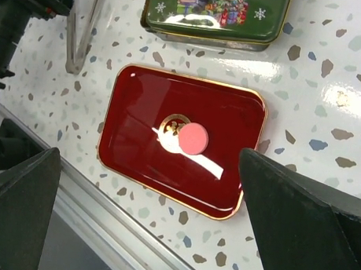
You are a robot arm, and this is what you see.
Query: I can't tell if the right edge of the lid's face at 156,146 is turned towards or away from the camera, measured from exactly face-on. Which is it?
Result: towards
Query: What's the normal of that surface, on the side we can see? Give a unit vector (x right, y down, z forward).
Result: x=-0.46, y=-0.05, z=-0.89
